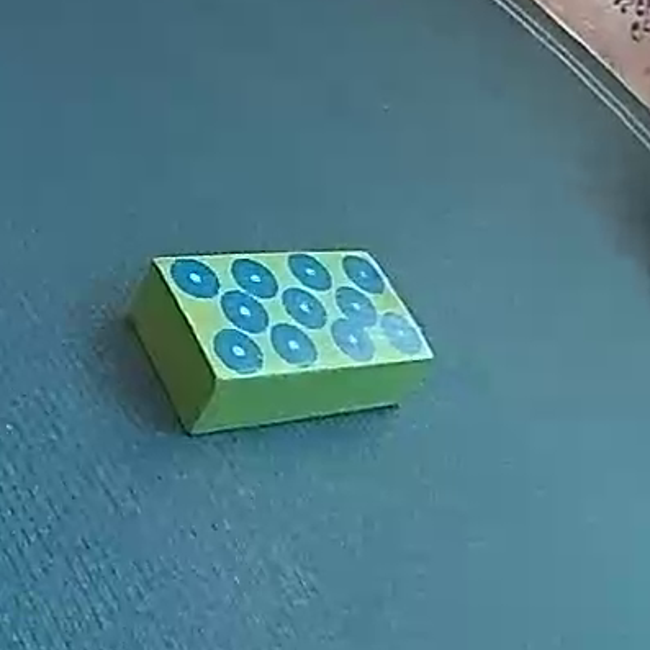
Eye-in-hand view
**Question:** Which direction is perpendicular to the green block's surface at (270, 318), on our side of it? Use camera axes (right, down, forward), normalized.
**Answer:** [0.48, -0.67, -0.57]

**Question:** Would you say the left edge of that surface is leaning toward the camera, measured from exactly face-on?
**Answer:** Yep

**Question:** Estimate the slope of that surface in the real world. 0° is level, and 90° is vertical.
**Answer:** 0°

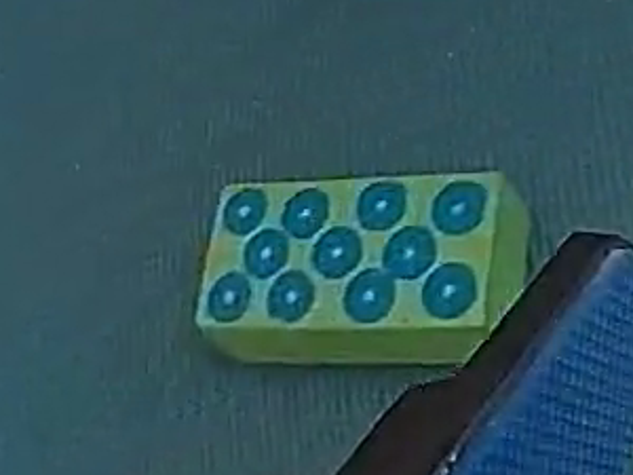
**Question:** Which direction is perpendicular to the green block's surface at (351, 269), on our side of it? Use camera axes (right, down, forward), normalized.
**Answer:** [-0.48, -0.48, -0.74]

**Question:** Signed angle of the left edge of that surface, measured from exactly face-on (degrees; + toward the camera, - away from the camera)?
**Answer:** -32

